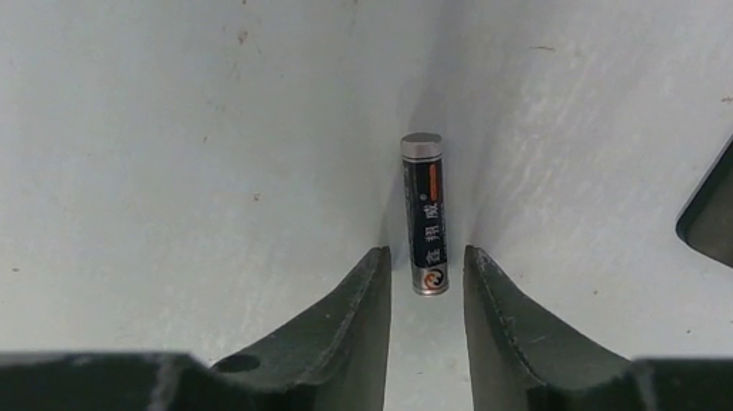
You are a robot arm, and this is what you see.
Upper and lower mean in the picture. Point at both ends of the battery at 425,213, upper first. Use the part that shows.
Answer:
420,132 and 430,295
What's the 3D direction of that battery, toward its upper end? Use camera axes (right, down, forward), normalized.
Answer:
[-0.09, -0.93, -0.36]
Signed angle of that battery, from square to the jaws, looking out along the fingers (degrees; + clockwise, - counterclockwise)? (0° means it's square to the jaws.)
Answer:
-3
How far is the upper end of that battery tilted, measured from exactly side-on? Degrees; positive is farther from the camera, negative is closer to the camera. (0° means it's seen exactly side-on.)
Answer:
-23
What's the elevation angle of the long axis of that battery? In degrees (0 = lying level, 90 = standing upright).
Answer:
2 degrees
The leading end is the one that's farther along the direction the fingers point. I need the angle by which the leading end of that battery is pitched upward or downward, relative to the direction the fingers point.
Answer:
up by 60 degrees
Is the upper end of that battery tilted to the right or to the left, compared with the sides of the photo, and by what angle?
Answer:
left by 4 degrees
